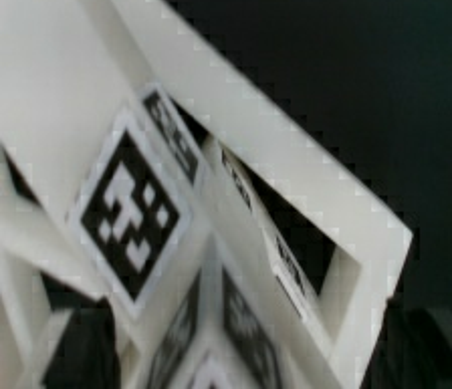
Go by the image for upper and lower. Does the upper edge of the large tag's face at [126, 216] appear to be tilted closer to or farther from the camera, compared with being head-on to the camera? Closer to the camera
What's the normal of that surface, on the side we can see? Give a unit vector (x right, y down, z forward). (0.00, 0.23, -0.97)
